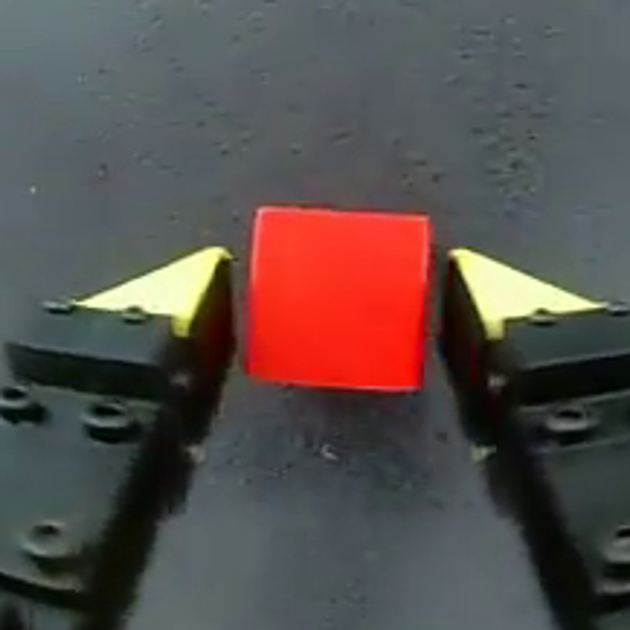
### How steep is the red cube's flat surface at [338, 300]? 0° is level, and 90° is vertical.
1 deg

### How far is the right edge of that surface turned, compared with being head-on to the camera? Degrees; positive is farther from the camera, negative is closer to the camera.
-4

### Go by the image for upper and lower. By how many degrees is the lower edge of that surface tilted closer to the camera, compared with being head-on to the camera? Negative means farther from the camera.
-1

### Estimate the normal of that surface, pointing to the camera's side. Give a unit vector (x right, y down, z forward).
x=-0.10, y=0.04, z=-0.99

